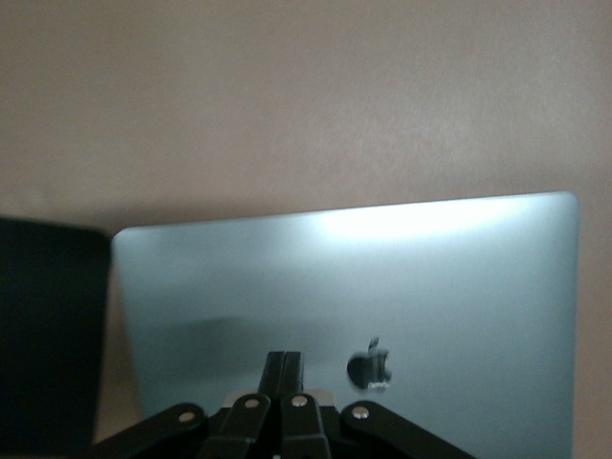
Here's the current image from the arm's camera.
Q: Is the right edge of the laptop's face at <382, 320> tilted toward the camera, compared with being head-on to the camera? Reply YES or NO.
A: NO
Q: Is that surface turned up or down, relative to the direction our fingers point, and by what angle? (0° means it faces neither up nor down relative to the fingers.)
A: down by 2°
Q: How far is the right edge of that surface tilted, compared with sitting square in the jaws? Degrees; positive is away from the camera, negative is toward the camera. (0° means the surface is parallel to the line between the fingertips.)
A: 5
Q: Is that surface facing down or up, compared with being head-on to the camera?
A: down
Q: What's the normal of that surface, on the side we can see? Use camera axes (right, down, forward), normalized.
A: x=0.08, y=0.11, z=-0.99
